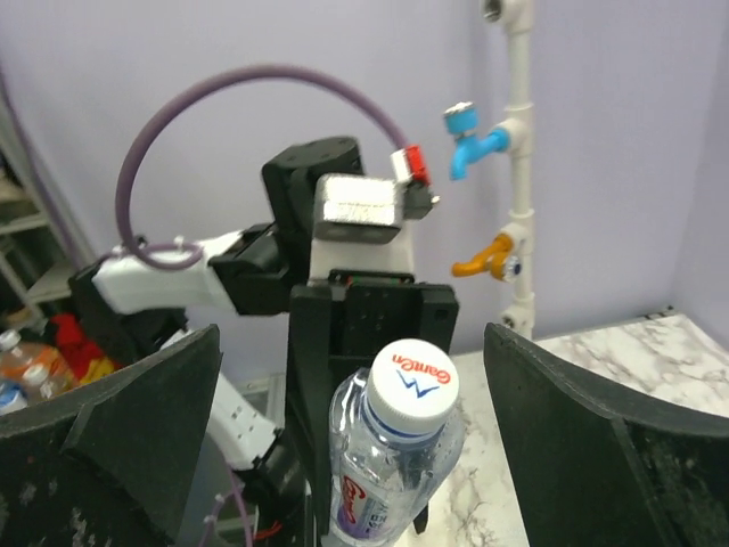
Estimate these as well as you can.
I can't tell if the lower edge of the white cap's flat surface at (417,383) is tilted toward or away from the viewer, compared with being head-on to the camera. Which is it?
Toward.
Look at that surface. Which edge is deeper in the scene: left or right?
Right.
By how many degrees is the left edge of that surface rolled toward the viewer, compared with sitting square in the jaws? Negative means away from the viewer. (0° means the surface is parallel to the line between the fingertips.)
7
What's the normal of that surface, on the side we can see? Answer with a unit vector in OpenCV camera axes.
[0.10, -0.70, -0.71]
